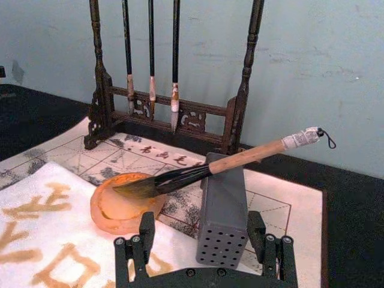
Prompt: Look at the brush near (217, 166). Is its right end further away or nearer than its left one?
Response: nearer

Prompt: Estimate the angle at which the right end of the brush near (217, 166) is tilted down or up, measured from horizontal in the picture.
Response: 18° up

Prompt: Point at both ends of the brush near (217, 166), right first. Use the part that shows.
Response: (324, 131) and (116, 200)

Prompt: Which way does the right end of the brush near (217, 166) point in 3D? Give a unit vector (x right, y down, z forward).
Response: (0.84, -0.34, -0.43)

